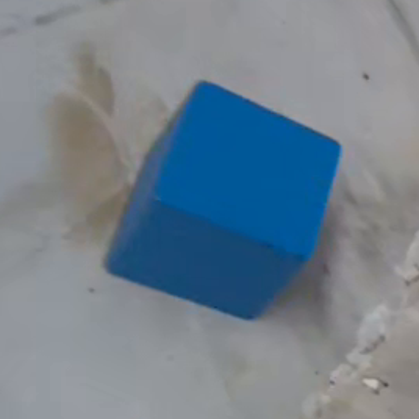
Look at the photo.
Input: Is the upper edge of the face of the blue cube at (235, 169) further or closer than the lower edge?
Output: Further.
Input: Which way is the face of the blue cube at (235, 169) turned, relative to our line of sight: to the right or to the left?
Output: To the right.
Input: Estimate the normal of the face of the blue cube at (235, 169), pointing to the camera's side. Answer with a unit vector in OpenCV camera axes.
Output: [0.28, -0.44, -0.85]
